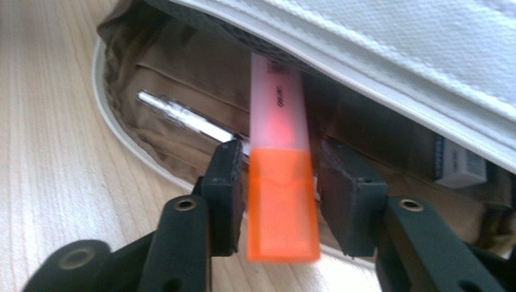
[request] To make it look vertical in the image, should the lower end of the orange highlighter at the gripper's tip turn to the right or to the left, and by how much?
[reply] Turn it left by 2°
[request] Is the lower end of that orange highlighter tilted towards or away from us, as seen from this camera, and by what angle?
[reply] Towards by 32°
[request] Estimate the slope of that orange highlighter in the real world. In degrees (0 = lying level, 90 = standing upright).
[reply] 7°
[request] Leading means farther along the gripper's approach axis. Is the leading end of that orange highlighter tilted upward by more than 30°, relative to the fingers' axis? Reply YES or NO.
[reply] YES
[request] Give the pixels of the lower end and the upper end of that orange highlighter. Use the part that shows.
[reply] (283, 261) and (274, 52)
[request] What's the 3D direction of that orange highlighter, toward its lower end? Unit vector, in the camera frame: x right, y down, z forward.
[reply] (0.00, 0.87, -0.49)
